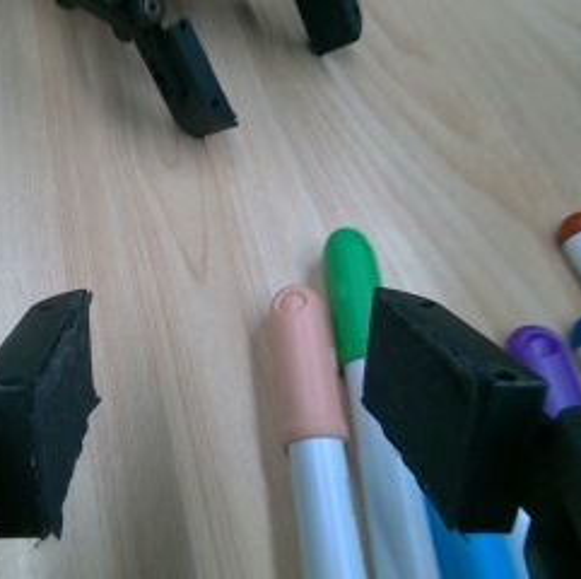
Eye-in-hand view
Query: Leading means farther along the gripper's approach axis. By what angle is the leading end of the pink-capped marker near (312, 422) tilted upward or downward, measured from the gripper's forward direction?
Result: 43° up.
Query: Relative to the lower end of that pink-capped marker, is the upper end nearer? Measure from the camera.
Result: No.
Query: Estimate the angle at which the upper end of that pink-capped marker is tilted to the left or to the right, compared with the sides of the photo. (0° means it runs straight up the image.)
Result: 7° left.
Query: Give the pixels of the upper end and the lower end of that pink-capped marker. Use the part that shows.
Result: (294, 285) and (332, 578)
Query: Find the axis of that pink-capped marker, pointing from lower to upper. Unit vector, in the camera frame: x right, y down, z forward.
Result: x=-0.11, y=-0.88, z=0.47
